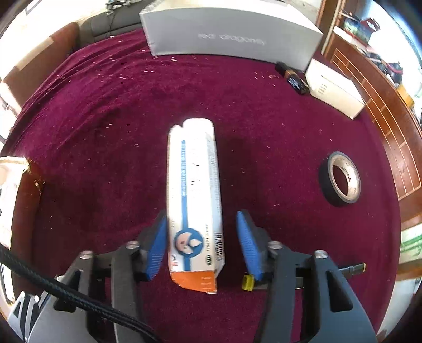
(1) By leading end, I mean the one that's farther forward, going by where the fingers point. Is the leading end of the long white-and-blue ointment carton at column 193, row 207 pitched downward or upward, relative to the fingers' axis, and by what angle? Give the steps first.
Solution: Ends: upper column 192, row 118; lower column 196, row 294
Axis, lower to upper (right, down, forward): x=-0.05, y=-0.92, z=0.38
Fingers: x=-0.05, y=-0.24, z=0.97
Result: 53 degrees up.
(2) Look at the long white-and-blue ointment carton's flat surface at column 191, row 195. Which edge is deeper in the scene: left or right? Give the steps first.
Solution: Normal (right, down, forward): x=-0.09, y=-0.39, z=-0.92
Result: Left.
